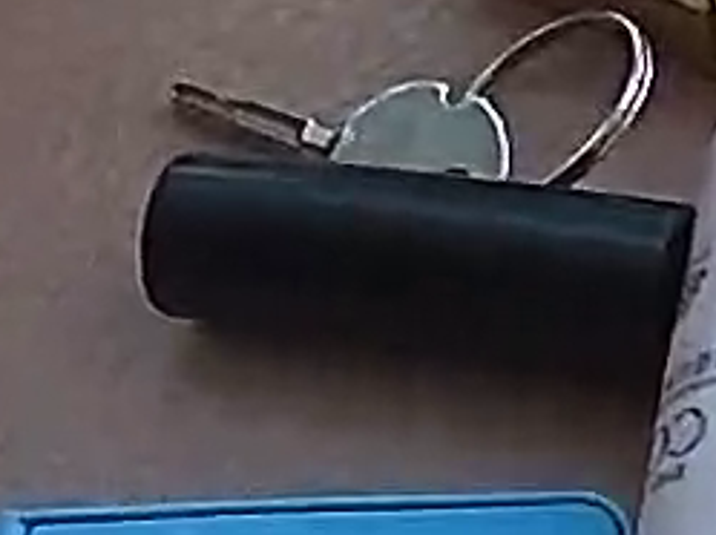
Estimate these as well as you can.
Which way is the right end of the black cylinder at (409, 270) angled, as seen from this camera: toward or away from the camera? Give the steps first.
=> Ends: right (679, 316); left (139, 231)
Axis, left to right (right, down, forward): [0.92, 0.16, -0.35]
Result: toward
